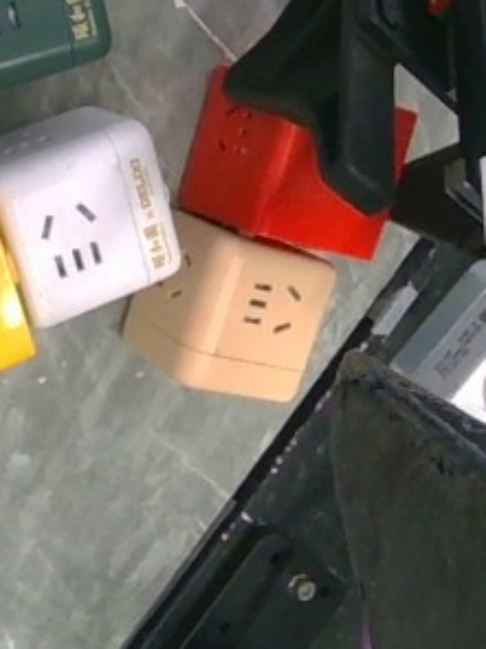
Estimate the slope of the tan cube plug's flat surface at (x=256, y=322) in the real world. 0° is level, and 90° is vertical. 3°
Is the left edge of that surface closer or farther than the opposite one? Closer
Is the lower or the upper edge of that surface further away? Lower
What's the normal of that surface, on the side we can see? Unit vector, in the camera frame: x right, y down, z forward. [0.52, 0.34, -0.78]
